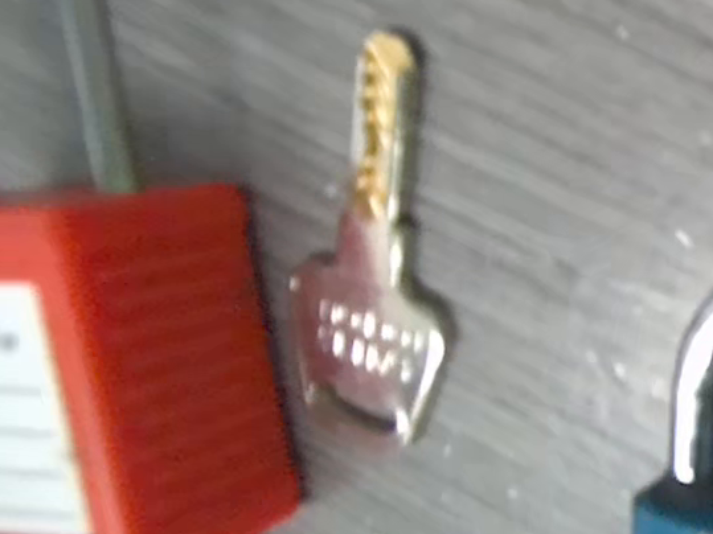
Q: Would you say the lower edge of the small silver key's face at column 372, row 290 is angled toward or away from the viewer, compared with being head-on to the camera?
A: Away from the viewer.
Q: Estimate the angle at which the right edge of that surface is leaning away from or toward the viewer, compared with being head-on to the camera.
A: Toward the viewer by 50 deg.
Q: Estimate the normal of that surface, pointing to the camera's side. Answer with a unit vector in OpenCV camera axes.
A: [-0.75, 0.23, -0.62]
